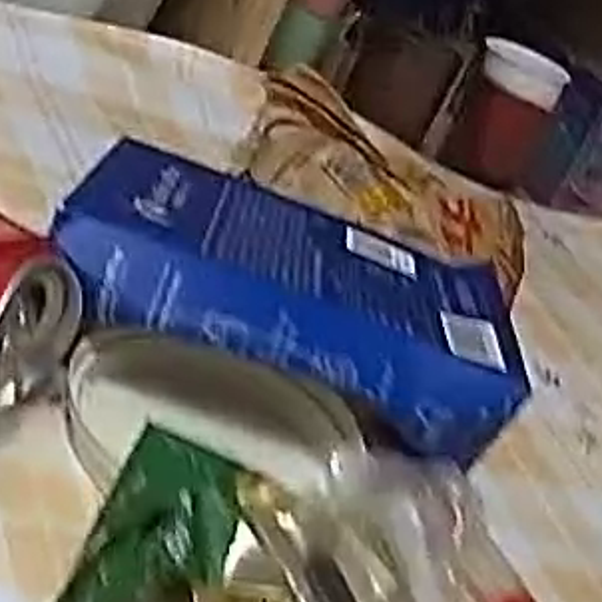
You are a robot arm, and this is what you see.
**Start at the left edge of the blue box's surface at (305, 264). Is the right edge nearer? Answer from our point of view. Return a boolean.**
False

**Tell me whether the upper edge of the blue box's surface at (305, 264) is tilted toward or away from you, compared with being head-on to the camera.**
Away

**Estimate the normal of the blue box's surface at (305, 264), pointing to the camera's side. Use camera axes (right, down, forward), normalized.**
[0.36, -0.88, -0.31]

